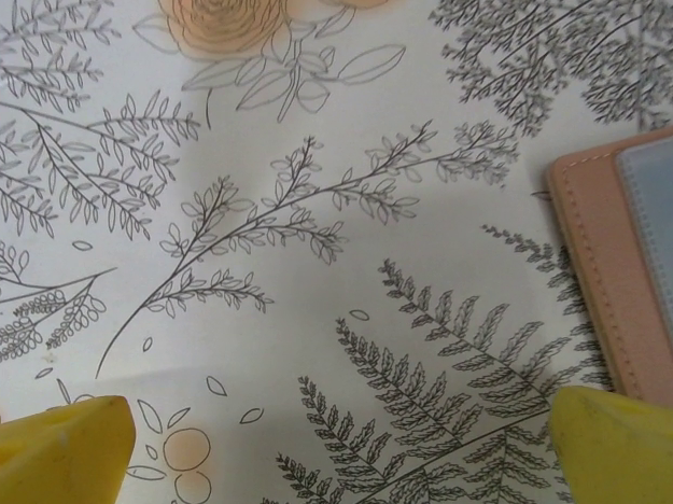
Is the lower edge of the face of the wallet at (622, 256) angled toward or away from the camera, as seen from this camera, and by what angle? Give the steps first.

Normal (right, down, forward): (-0.04, -0.11, -0.99)
Result: toward the camera by 7°

